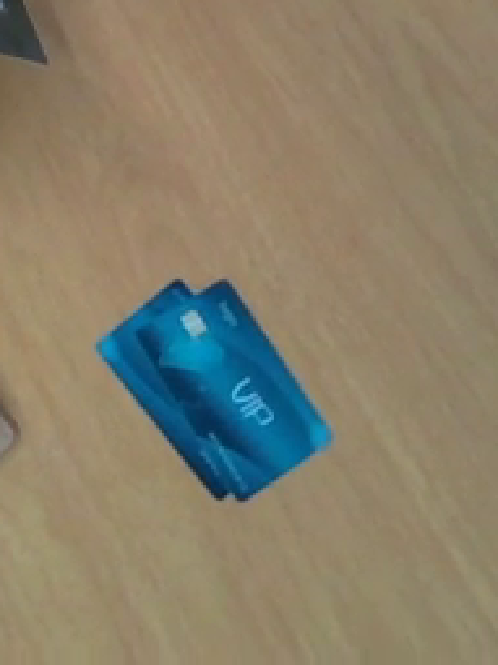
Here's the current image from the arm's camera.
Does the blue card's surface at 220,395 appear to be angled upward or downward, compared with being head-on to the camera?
Up.
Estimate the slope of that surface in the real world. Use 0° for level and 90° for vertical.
0 deg.
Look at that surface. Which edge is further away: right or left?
Right.
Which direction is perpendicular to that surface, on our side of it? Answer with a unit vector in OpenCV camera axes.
(0.25, -0.25, -0.94)
